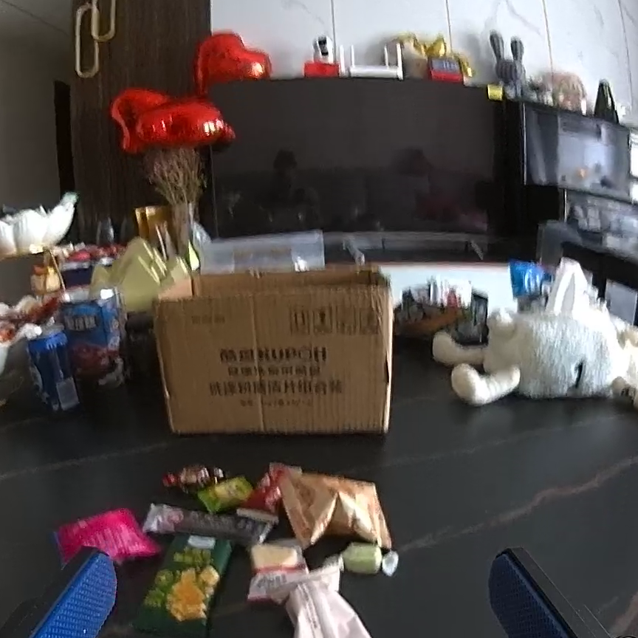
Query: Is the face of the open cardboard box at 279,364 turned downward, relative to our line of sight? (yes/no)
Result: Yes.
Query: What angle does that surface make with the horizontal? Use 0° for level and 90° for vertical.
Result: 89°.
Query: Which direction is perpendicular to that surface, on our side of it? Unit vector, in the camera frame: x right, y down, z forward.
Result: x=-0.03, y=0.27, z=-0.96
